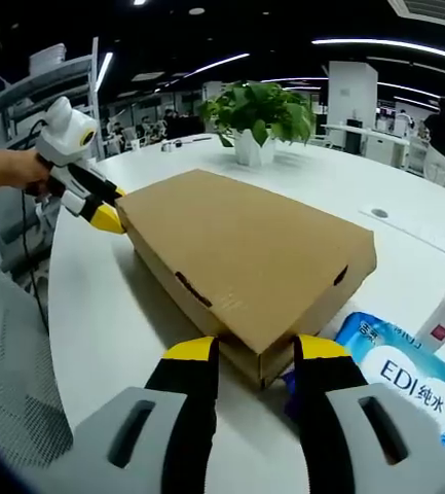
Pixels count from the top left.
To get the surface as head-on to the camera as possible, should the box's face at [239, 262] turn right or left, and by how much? turn it 6° right
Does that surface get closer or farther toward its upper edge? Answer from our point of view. farther
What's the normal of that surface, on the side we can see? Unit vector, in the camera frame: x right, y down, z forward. x=-0.11, y=-0.80, z=-0.58
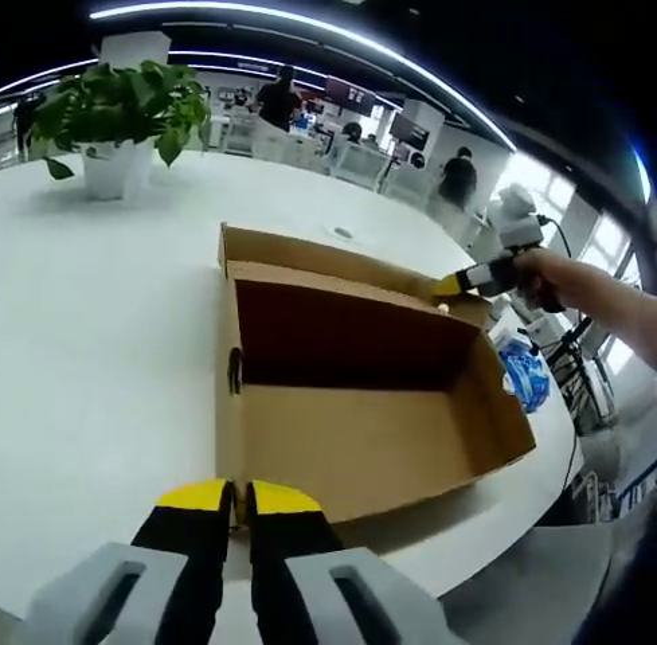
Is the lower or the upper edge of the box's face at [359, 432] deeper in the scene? the upper edge
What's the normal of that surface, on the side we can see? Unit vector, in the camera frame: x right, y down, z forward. x=0.40, y=-0.69, z=-0.60
